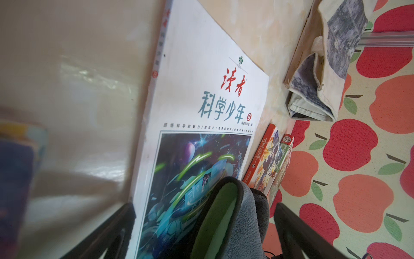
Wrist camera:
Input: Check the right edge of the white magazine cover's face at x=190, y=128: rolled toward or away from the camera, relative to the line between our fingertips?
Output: Away.
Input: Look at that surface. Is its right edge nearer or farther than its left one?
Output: Farther.
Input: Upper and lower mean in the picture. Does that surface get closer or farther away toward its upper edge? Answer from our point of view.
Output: Closer.
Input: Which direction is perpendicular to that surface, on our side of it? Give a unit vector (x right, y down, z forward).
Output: (0.75, 0.29, -0.60)
